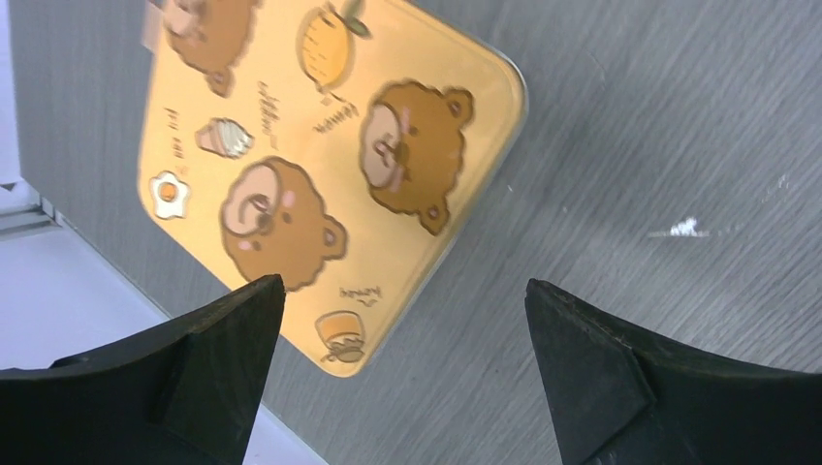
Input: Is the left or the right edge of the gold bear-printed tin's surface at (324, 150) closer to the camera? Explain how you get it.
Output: Normal (right, down, forward): [-0.42, 0.26, -0.87]
Result: Right
